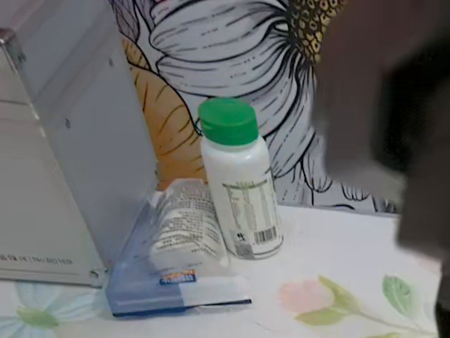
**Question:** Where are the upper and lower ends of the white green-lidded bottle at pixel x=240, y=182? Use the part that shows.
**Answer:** x=225, y=98 and x=253, y=258

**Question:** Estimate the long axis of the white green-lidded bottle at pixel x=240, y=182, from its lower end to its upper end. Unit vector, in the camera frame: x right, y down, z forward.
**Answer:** [-0.09, -0.90, -0.43]

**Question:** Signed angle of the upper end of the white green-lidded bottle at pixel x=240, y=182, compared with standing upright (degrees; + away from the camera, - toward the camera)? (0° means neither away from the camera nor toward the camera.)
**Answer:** 4

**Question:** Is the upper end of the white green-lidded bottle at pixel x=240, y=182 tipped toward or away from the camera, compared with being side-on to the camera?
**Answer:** Toward.

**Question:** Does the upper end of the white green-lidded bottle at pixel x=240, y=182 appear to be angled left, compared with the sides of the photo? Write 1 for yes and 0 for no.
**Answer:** 1

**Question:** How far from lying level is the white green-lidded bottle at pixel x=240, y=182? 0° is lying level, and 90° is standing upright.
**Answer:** 85°.

